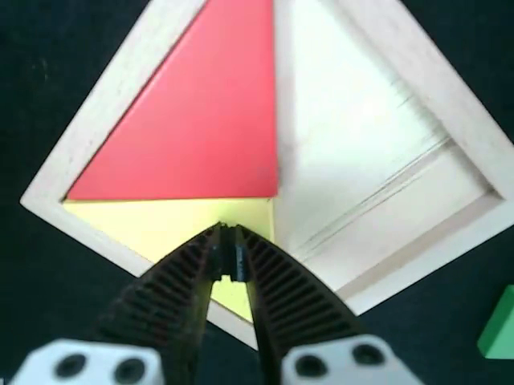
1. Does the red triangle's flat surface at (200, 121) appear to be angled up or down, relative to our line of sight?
Down
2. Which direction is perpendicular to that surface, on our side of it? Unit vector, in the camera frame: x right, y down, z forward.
[-0.04, 0.54, -0.84]
